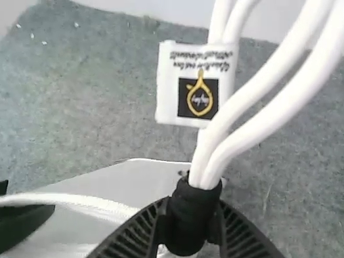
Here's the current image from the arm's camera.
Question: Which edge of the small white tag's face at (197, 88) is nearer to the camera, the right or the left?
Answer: Right.

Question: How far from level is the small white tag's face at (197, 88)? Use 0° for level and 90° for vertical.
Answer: 45 degrees.

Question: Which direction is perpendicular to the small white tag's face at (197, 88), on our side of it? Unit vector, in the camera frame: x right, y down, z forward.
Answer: (-0.42, 0.15, -0.90)

